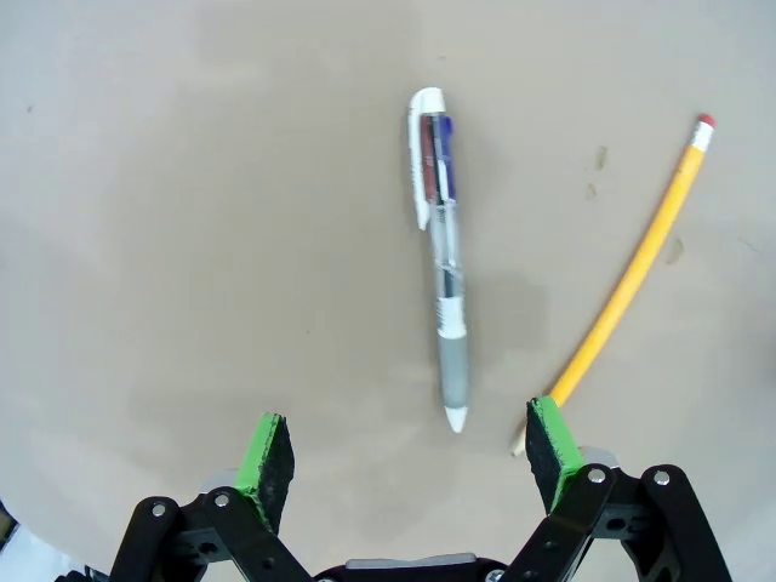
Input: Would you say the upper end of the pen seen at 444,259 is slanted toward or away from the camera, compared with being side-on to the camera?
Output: Toward
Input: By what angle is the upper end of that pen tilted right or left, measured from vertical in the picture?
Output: Left by 7°
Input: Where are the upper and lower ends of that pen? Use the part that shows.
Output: 421,88 and 461,432
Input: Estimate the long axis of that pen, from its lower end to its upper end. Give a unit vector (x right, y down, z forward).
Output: x=-0.15, y=-0.93, z=-0.34
